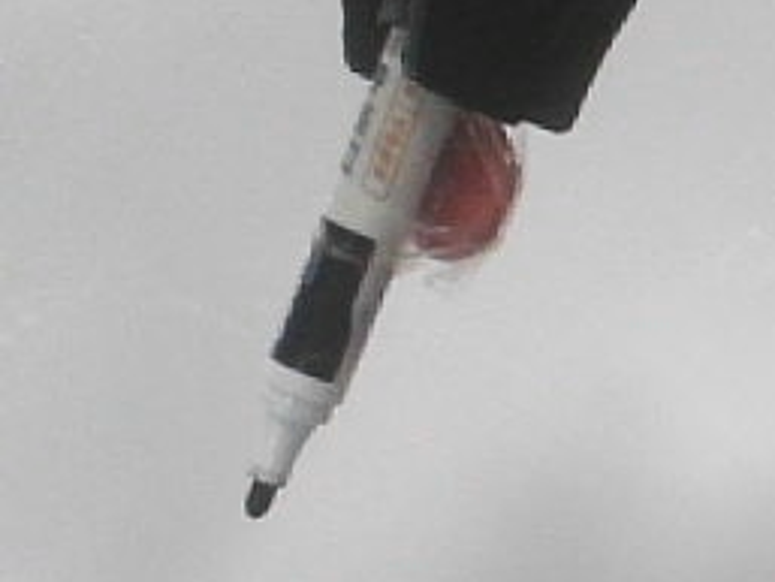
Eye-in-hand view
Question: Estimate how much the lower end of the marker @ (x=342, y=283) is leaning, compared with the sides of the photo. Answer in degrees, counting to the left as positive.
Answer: 21

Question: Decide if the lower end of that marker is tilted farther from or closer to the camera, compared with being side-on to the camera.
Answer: farther from the camera

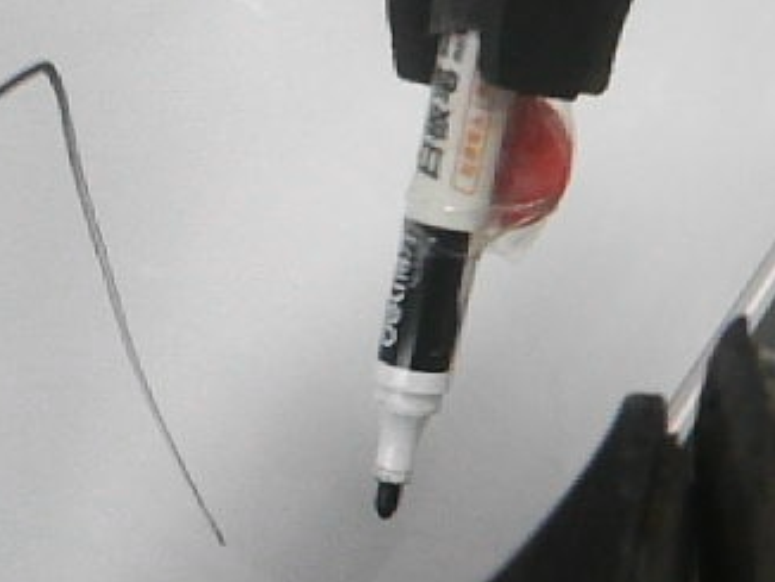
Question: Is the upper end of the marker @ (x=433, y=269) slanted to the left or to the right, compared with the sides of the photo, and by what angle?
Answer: 12° to the right

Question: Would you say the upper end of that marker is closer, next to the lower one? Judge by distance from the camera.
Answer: yes

